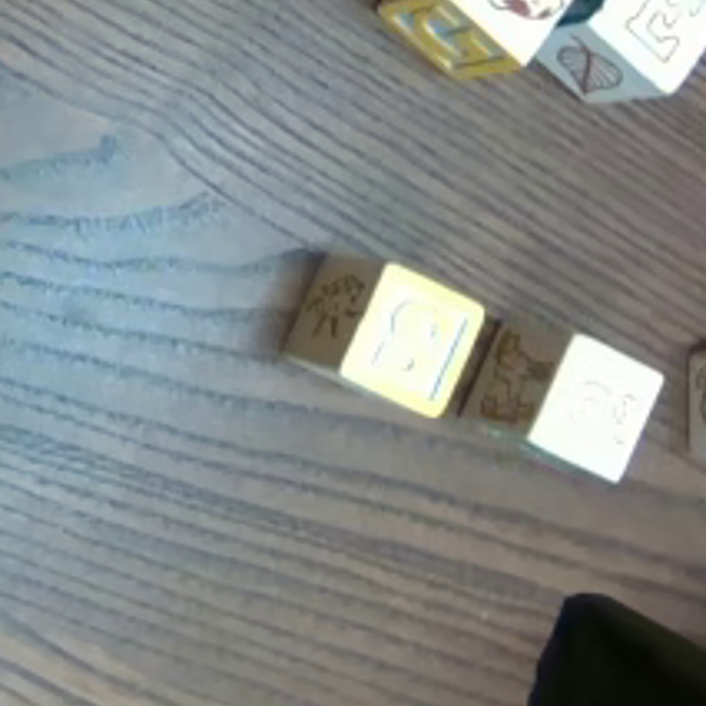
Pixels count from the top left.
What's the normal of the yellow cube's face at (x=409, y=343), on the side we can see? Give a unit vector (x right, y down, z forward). (0.49, 0.15, -0.86)
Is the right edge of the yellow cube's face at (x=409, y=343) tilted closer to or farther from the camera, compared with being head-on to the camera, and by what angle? 32 degrees farther from the camera
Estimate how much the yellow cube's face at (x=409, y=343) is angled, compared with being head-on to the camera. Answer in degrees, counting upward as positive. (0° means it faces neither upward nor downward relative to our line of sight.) -9
